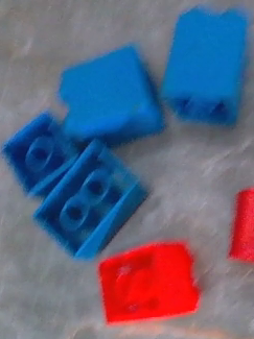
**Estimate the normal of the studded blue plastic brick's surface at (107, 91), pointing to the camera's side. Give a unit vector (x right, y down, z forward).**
[-0.34, -0.24, -0.91]

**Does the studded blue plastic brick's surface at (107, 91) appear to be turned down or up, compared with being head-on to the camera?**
up

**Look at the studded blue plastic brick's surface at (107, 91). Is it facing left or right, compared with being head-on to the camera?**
left

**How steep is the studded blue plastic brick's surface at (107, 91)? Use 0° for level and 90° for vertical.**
1°

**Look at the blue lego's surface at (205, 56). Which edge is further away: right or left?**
left

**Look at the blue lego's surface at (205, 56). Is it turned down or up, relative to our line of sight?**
up

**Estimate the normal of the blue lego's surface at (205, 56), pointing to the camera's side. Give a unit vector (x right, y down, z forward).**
[-0.32, -0.26, -0.91]

